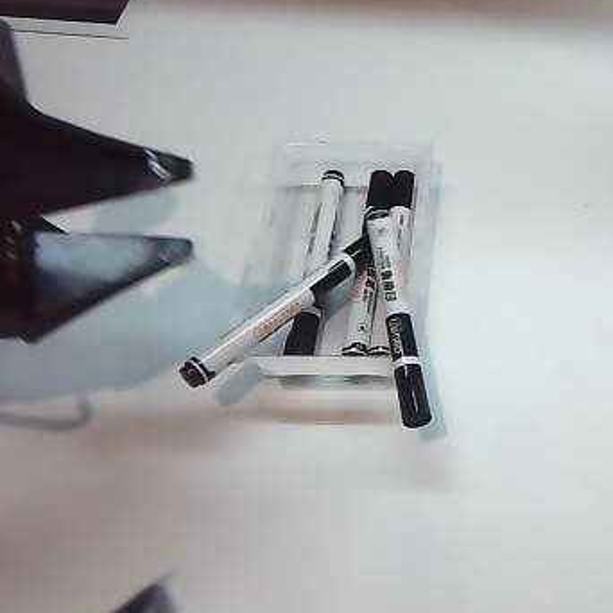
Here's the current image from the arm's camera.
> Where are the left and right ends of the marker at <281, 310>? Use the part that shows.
<184, 380> and <371, 244>
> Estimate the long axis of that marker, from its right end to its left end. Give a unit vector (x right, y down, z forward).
x=-0.74, y=0.57, z=-0.35
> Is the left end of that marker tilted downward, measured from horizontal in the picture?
Yes
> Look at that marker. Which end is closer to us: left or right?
Left
